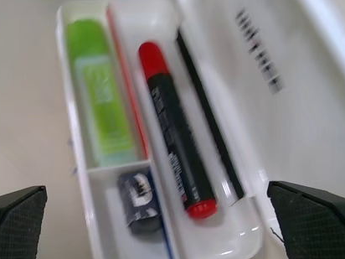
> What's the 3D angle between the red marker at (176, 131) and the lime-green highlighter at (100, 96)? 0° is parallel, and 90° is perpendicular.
4 degrees
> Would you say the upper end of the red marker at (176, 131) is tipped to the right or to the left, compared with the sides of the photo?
Left
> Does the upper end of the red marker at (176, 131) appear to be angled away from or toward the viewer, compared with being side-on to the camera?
Away
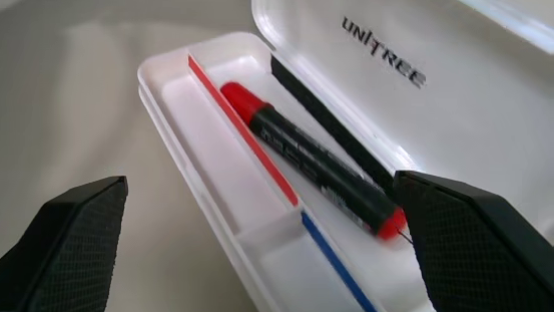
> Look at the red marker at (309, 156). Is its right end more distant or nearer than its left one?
Nearer
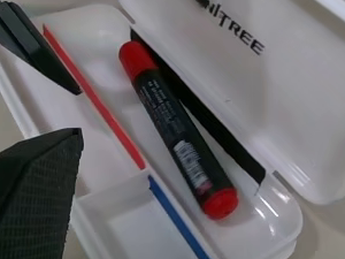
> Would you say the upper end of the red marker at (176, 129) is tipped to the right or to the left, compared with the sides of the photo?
Left
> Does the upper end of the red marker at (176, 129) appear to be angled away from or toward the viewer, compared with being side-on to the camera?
Away
